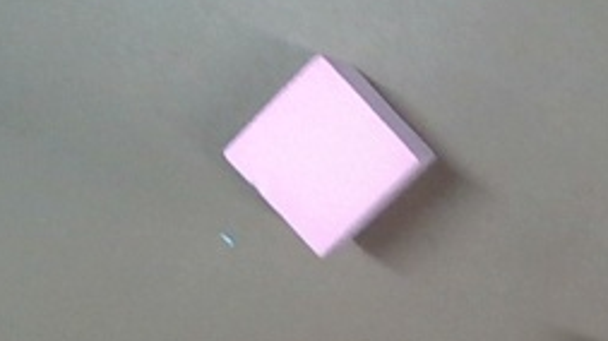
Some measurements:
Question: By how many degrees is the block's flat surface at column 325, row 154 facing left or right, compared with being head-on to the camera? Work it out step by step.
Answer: Normal (right, down, forward): [-0.23, 0.05, -0.97]
Result: left by 12 deg

